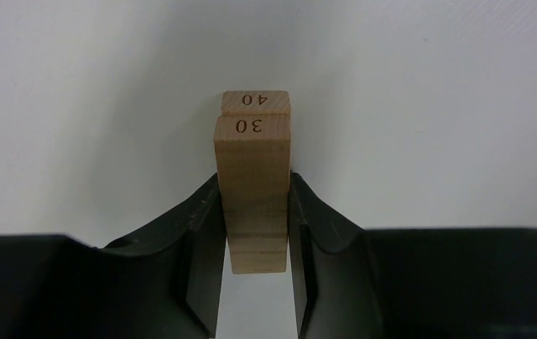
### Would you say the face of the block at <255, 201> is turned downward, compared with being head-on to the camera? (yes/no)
Yes.

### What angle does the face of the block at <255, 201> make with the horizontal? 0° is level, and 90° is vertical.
1 degree.

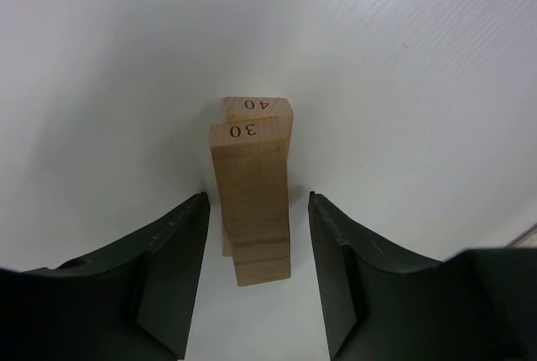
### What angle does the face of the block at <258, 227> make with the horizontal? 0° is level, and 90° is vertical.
1 degree.

